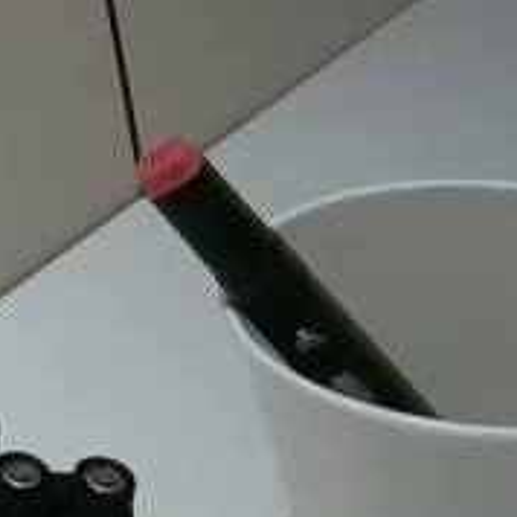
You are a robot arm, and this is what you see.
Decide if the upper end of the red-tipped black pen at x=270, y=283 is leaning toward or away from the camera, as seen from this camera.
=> Toward the camera
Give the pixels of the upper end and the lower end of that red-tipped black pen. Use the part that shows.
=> x=151, y=153 and x=407, y=431
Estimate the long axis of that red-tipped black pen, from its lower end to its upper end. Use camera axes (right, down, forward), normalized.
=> x=-0.57, y=-0.70, z=-0.43
